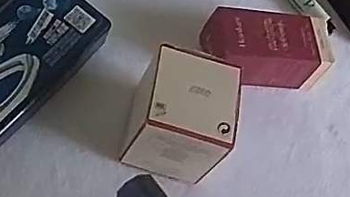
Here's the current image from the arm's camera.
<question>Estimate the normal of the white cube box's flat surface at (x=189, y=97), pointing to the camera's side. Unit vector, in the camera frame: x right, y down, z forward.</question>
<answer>[0.31, -0.52, -0.79]</answer>
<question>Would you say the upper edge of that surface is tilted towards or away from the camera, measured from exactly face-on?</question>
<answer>away</answer>
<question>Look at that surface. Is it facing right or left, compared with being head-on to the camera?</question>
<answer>right</answer>
